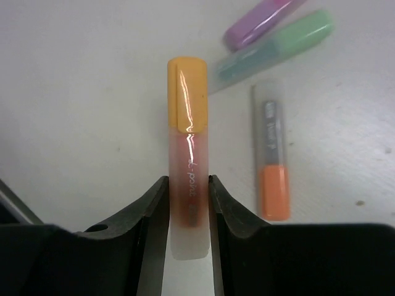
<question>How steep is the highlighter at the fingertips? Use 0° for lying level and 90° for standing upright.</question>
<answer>2°</answer>
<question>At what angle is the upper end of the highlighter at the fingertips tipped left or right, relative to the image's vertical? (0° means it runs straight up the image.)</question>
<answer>0°</answer>
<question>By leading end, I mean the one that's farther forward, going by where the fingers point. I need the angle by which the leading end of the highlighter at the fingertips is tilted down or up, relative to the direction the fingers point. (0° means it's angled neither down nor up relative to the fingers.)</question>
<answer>39° up</answer>
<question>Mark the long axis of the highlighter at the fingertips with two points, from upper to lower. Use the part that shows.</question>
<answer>x=188, y=57 and x=187, y=259</answer>
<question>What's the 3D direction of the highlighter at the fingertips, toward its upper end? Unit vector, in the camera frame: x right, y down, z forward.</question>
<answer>x=0.00, y=-1.00, z=0.02</answer>
